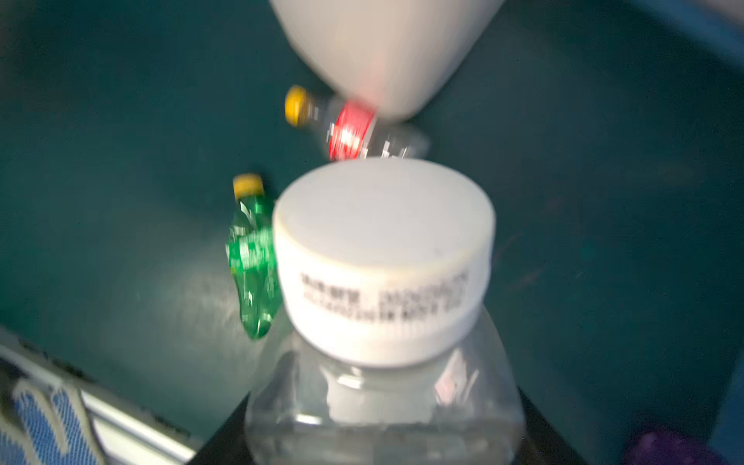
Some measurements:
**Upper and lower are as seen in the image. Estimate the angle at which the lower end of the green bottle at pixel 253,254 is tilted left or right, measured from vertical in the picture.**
3° right

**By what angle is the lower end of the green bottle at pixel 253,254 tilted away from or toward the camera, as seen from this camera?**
11° toward the camera

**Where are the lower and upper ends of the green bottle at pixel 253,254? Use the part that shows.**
258,339 and 248,173

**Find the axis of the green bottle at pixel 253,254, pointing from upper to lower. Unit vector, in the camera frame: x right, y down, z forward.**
(0.18, 0.97, -0.19)

